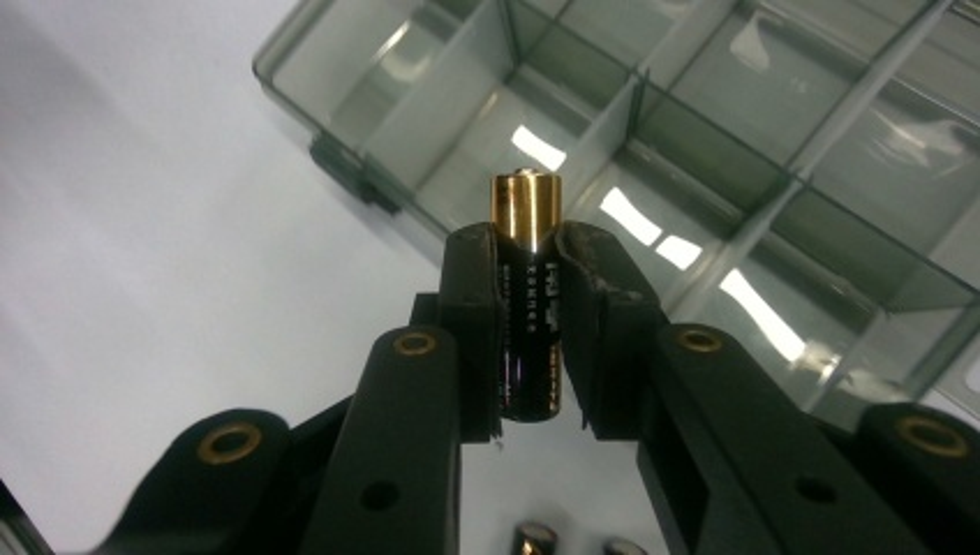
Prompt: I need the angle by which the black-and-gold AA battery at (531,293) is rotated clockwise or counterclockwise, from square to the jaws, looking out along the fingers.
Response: CCW by 3 deg

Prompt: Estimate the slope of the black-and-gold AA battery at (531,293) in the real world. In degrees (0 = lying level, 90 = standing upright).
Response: 18 deg

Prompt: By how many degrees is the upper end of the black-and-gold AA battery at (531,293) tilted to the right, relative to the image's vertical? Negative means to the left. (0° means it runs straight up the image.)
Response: -2

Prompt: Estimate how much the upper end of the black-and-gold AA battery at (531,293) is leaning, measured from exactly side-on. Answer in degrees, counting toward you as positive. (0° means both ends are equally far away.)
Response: 12

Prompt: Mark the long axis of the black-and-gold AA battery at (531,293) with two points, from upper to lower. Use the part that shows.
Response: (526,169) and (535,419)

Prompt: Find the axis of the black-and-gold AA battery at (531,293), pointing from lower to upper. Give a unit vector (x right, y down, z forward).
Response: (-0.05, -0.98, -0.16)

